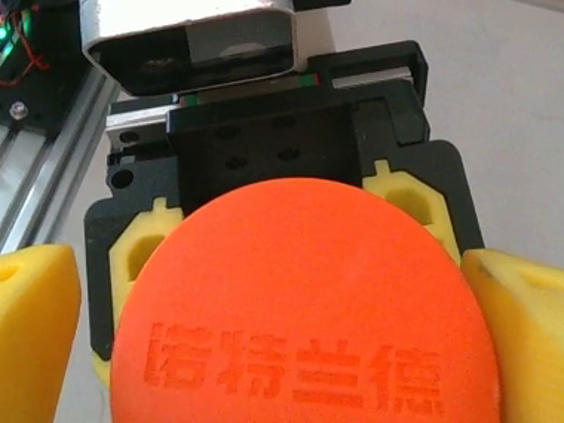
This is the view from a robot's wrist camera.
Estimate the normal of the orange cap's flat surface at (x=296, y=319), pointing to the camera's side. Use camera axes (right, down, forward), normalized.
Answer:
x=-0.02, y=-0.30, z=-0.95
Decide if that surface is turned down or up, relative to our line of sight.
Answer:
Up
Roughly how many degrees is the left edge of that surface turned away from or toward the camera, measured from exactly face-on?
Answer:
0 deg
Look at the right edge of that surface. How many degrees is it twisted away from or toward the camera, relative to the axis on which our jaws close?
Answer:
3 deg toward the camera
